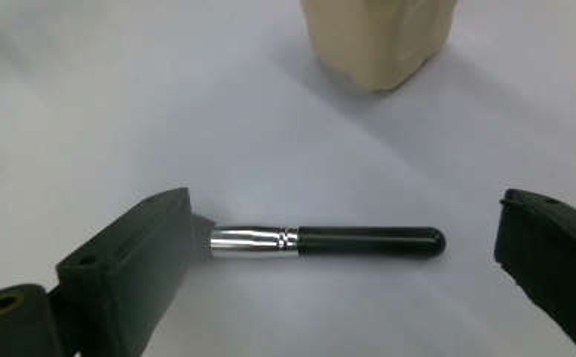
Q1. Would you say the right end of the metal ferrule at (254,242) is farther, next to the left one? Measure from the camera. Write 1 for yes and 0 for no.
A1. 0

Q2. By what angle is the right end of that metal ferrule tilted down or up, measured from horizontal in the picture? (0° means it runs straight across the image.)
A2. 1° up

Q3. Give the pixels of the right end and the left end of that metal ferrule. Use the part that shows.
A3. (297,241) and (209,243)

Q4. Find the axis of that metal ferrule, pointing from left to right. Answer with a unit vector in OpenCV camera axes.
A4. [0.98, -0.04, -0.17]

